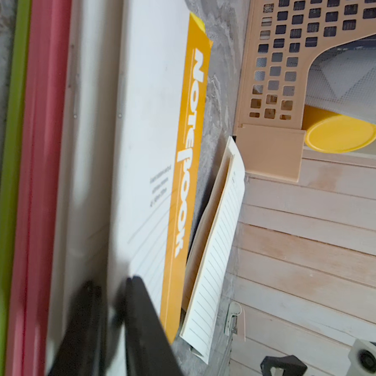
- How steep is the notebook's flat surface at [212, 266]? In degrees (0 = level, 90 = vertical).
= 2°
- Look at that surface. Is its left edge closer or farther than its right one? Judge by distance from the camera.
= Closer
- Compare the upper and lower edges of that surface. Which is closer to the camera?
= The upper edge
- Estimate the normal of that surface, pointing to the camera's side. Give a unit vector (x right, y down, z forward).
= x=0.93, y=0.19, z=-0.31
